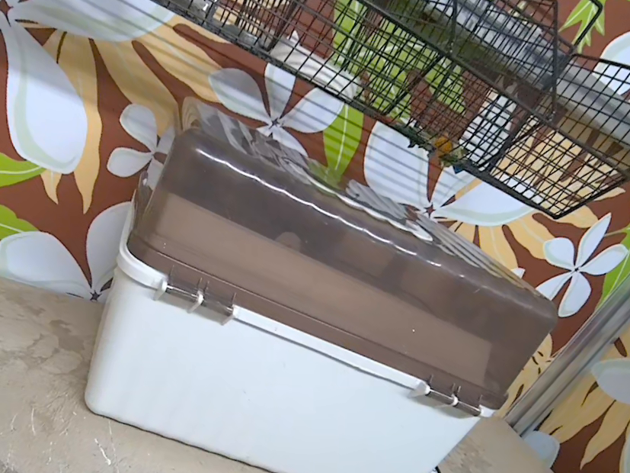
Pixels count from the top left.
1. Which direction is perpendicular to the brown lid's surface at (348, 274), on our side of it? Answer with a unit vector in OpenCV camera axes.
x=0.25, y=0.28, z=-0.93
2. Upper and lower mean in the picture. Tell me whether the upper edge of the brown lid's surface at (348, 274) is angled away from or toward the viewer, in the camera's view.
toward
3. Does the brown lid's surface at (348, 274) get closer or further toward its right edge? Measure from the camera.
further
